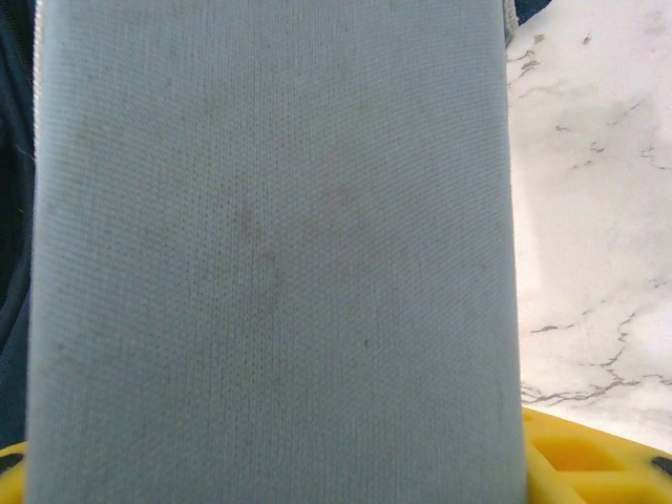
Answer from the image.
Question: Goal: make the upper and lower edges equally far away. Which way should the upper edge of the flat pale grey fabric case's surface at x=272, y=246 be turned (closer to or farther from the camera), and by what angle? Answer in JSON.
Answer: {"turn": "closer", "degrees": 6}

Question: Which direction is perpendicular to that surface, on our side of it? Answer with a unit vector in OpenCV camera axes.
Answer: [0.21, -0.08, -0.97]

